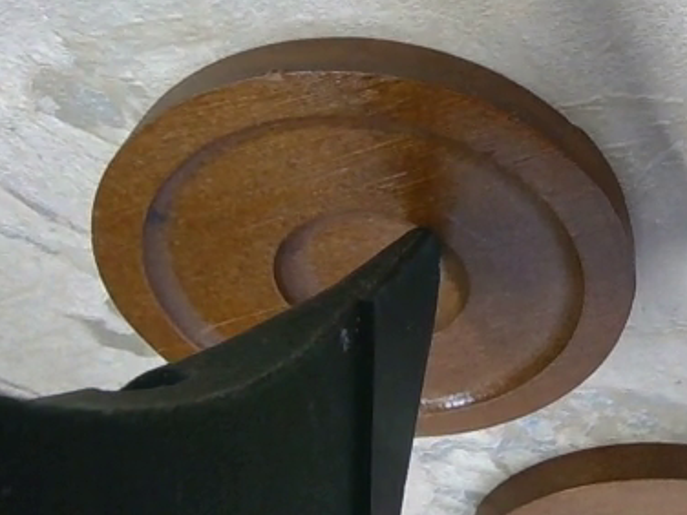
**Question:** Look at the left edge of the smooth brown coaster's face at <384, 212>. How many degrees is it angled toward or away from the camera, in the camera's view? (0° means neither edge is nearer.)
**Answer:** 14 degrees away.

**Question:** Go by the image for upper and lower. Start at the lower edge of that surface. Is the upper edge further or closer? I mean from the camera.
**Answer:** Closer.

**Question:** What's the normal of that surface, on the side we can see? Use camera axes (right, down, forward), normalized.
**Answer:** (-0.21, 0.70, -0.68)

